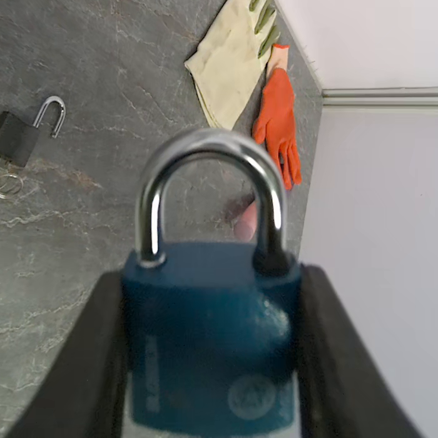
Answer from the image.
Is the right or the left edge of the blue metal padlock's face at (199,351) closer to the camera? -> The right edge
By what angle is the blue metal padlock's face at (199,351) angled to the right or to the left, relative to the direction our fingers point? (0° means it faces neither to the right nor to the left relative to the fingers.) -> To the left by 8 degrees
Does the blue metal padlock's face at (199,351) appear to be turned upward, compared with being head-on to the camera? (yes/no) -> No
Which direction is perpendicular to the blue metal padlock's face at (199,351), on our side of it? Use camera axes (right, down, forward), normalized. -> [-0.07, 0.40, -0.91]
